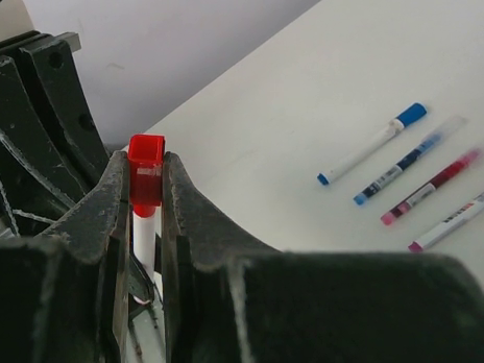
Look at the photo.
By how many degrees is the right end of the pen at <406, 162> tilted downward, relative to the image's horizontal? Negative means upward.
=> -40
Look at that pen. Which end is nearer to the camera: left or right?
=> Left
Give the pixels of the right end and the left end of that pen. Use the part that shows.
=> <461, 116> and <356, 203>
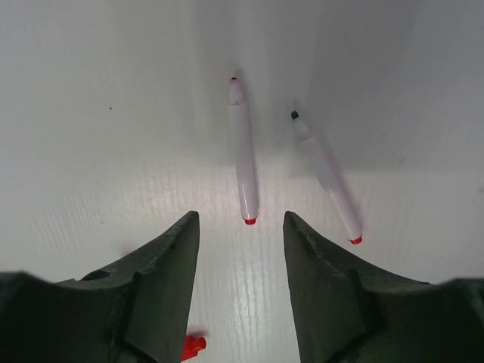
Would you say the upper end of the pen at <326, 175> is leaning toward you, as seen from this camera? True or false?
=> True
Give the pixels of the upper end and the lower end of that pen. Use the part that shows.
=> <293, 111> and <362, 242>
